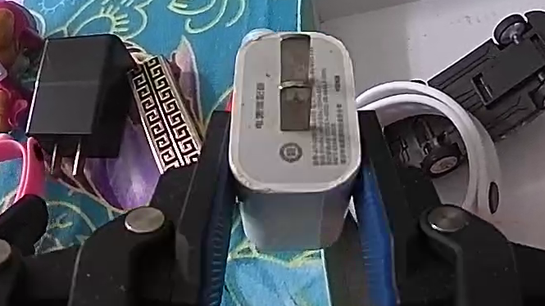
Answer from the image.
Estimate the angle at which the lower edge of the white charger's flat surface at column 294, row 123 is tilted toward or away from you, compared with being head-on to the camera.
29 deg toward
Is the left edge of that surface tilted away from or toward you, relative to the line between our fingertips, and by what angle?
0 deg
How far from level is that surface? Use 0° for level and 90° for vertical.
13 deg
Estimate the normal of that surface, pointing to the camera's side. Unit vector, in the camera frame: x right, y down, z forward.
x=-0.02, y=-0.43, z=-0.90
